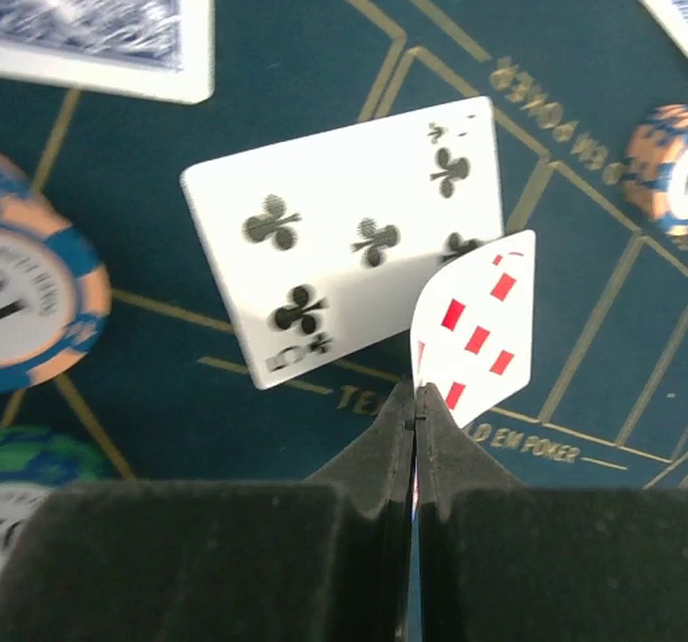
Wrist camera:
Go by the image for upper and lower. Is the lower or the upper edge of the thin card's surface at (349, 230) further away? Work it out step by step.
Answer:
Normal (right, down, forward): [0.39, 0.34, -0.86]
Result: The lower edge.
